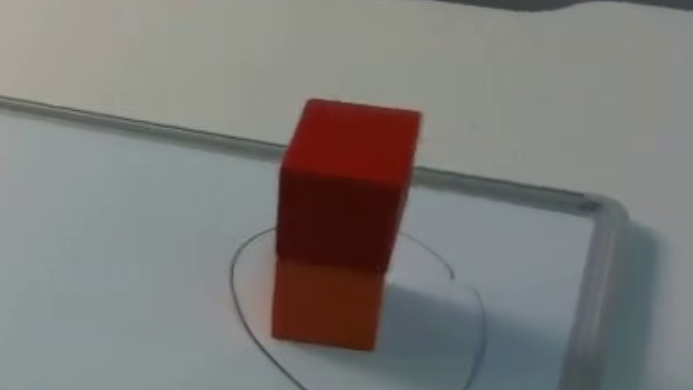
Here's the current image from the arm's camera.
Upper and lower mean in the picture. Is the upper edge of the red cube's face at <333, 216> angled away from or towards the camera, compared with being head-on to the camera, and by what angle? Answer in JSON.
{"direction": "towards", "degrees": 39}

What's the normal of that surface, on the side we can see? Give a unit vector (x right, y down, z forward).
[-0.12, 0.61, -0.78]

